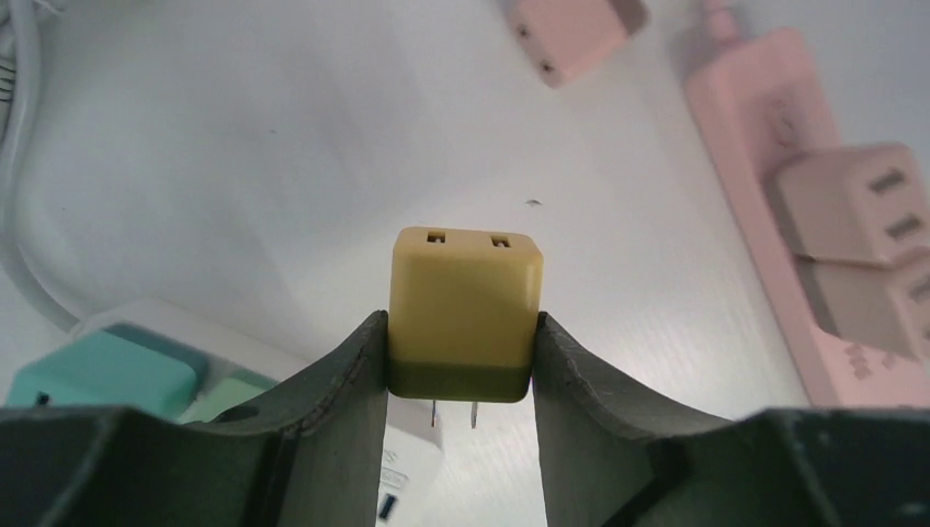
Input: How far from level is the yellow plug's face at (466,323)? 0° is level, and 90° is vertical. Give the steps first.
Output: Normal (right, down, forward): x=0.01, y=0.25, z=-0.97
Up: x=0.09, y=0.13, z=-0.99
Result: 9°
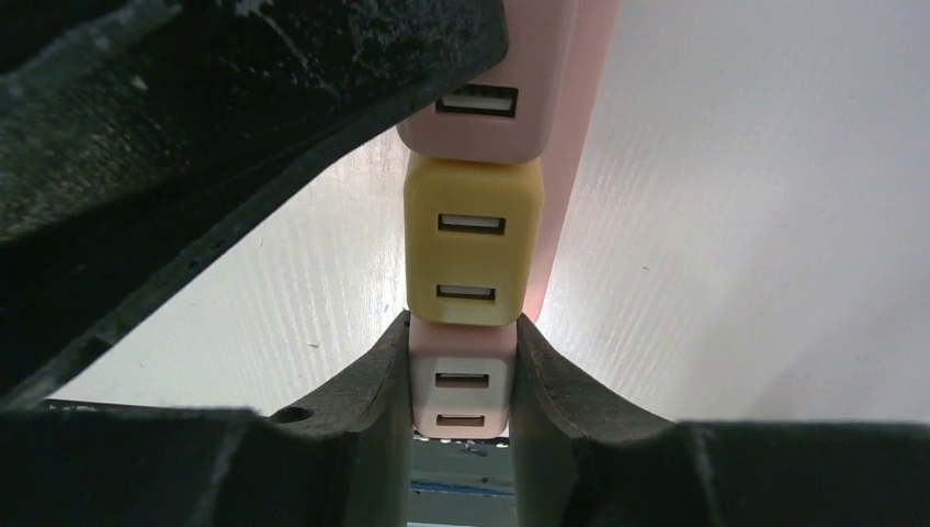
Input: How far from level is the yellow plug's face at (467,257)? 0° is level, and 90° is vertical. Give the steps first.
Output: Normal (right, down, forward): x=-0.01, y=0.64, z=-0.77
Up: x=-0.02, y=0.67, z=-0.75
Result: 2°
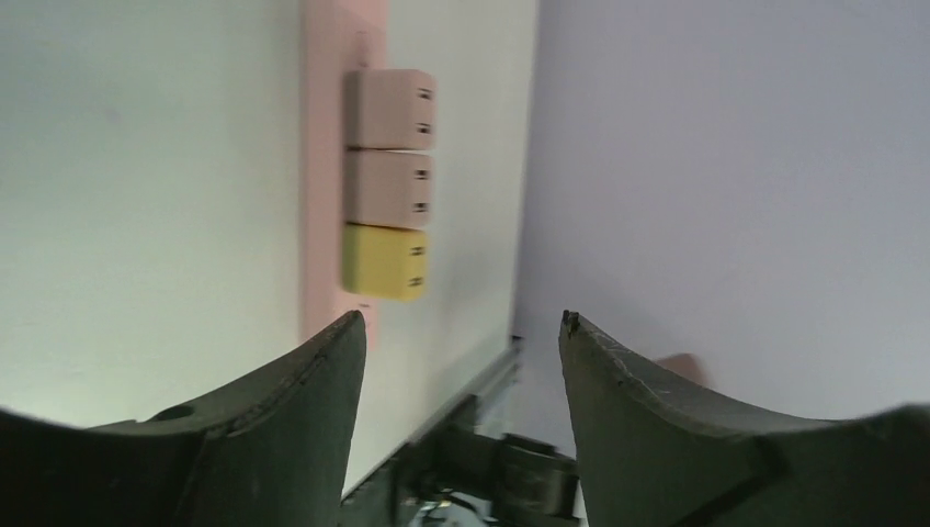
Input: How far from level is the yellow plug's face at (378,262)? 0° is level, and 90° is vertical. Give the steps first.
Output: Normal (right, down, forward): x=-0.34, y=0.14, z=-0.93
Up: x=0.92, y=0.12, z=-0.38
Result: 87°
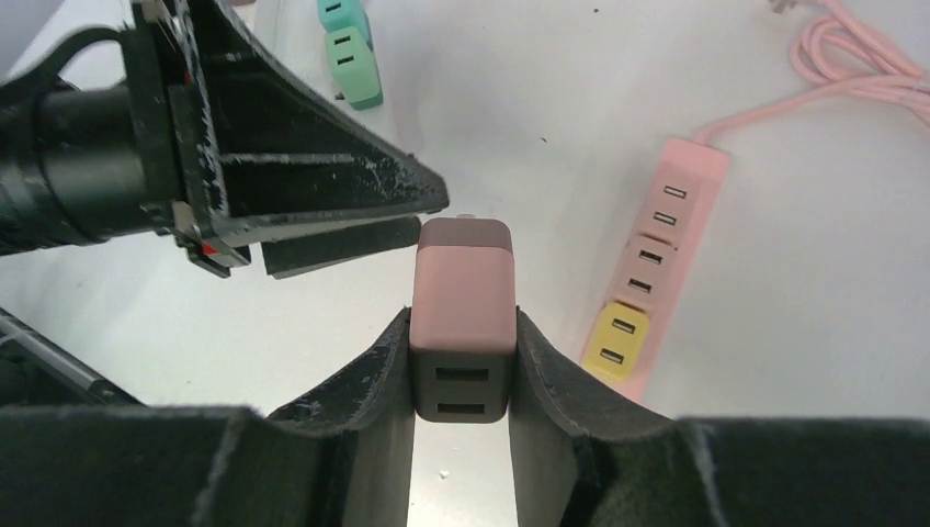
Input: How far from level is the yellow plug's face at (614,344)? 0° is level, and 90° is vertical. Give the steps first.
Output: Normal (right, down, forward): x=-0.19, y=-0.27, z=-0.94
Up: x=-0.15, y=-0.27, z=-0.95
Result: 2°
